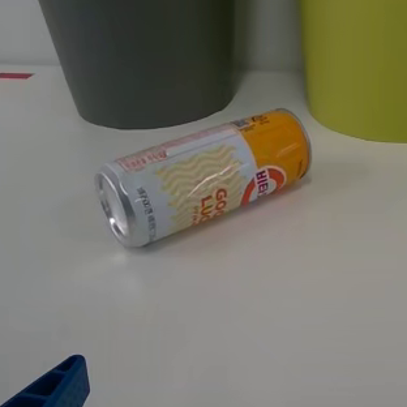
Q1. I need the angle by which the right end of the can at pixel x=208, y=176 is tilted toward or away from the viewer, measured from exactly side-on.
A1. 22 deg away

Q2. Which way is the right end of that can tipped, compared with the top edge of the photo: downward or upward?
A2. up

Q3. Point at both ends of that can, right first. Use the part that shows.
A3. x=308, y=136 and x=105, y=217

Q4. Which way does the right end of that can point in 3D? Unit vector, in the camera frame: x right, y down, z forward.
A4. x=0.87, y=-0.37, z=0.34

